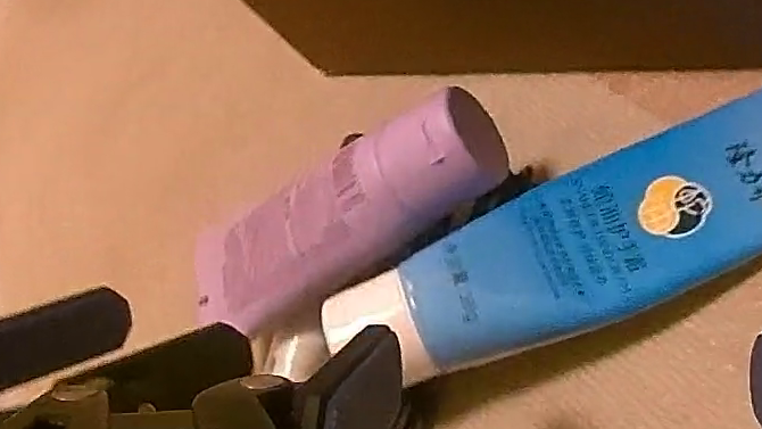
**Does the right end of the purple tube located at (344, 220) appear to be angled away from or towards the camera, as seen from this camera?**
Towards.

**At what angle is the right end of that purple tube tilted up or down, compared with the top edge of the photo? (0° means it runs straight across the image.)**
Up by 32 degrees.

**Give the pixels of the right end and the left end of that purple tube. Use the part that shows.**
(496, 127) and (195, 315)

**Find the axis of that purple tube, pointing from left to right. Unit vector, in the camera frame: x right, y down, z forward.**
x=0.69, y=-0.42, z=-0.59

